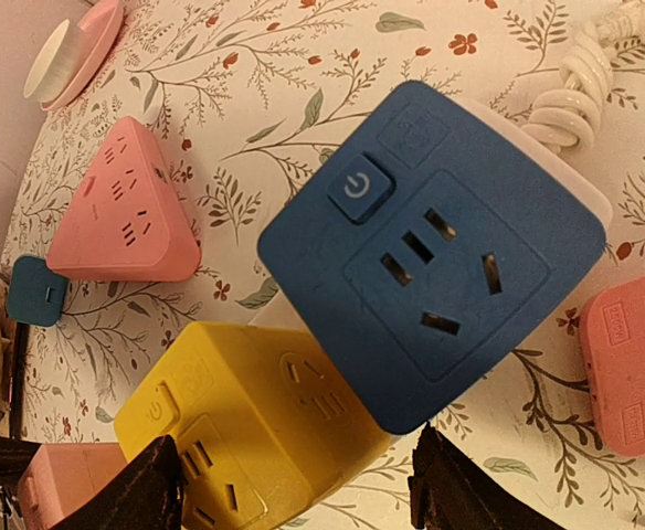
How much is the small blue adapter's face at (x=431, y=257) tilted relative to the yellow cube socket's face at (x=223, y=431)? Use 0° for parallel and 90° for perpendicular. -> 2°
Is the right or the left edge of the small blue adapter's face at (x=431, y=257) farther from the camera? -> Left
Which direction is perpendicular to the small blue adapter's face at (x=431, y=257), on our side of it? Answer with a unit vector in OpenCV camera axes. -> (-0.46, -0.17, -0.87)
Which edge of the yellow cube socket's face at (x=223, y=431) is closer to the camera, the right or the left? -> Right
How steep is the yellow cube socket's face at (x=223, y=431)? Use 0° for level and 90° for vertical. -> 1°
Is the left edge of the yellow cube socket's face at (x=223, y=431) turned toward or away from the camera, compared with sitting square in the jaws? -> Away
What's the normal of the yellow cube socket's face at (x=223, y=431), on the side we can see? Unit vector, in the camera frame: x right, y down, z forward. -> (-0.44, -0.20, -0.88)
